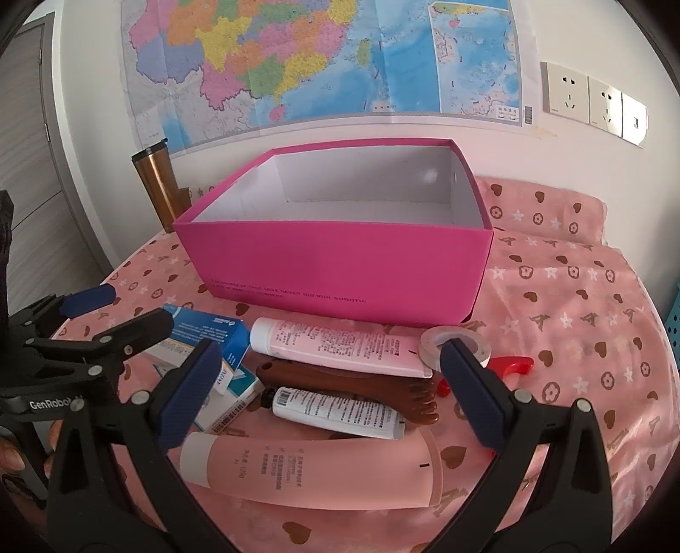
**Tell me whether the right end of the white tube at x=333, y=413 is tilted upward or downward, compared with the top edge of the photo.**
Down

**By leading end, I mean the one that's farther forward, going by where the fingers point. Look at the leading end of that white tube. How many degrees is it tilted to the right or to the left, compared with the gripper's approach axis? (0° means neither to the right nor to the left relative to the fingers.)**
73 degrees left

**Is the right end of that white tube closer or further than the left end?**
Closer

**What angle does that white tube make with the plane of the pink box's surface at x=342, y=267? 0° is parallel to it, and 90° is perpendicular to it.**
2 degrees

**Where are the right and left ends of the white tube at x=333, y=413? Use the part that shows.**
x=405, y=426 and x=262, y=393

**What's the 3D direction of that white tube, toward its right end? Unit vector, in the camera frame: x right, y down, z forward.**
x=0.97, y=0.13, z=-0.22

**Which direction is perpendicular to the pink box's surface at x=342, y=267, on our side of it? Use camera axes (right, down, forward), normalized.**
x=-0.27, y=0.68, z=-0.68

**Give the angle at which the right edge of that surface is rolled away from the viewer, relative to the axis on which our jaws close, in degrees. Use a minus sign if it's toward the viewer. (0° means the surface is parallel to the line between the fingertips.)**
-17

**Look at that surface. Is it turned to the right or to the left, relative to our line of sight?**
Left

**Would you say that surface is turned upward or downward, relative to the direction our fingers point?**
Down

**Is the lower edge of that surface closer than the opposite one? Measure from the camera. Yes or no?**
No

